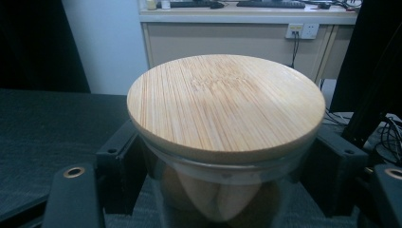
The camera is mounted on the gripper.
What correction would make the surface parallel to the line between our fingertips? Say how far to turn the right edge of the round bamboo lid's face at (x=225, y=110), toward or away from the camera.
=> turn it 1 degree away from the camera
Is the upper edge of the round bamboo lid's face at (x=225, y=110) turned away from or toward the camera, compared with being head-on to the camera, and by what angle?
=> 53 degrees away from the camera
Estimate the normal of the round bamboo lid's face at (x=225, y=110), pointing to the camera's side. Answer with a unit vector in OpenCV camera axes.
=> (-0.01, -0.79, -0.61)
